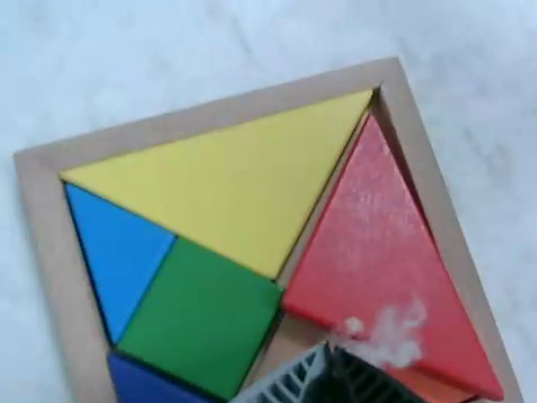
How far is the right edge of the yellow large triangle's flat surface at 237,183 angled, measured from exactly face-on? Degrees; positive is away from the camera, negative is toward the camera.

-7

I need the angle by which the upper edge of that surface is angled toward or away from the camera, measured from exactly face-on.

18° away from the camera.

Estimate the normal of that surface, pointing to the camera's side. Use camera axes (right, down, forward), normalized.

(-0.06, -0.28, -0.96)

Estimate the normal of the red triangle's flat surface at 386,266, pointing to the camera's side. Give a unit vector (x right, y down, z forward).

(-0.02, -0.37, -0.93)

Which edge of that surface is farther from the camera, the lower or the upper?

The upper edge.

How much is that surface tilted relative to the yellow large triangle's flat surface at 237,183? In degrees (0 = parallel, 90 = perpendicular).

6°.

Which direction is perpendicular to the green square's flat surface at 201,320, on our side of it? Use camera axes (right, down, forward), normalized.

(-0.06, -0.29, -0.95)

